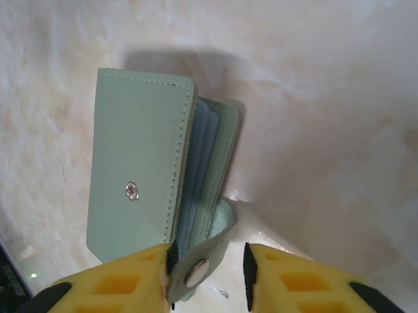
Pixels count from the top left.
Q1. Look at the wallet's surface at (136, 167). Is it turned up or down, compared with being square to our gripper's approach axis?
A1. Up.

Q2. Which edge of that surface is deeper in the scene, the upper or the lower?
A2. Lower.

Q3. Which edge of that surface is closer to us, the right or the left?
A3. Right.

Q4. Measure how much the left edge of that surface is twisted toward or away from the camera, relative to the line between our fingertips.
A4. Away by 37 degrees.

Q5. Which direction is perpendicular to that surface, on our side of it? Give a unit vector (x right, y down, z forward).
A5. [-0.60, 0.08, -0.79]

